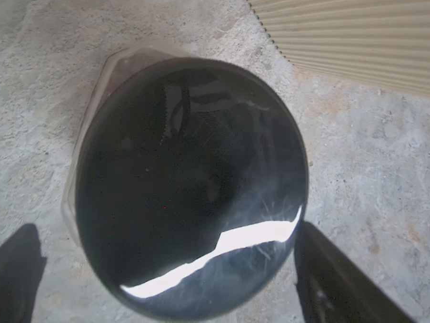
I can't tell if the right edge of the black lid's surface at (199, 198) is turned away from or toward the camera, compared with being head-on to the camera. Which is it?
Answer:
away
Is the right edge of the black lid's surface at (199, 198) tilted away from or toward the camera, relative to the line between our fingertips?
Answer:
away
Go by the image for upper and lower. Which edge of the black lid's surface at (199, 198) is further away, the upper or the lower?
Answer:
lower
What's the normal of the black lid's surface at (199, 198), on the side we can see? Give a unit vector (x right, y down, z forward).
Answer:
x=0.32, y=0.14, z=-0.94
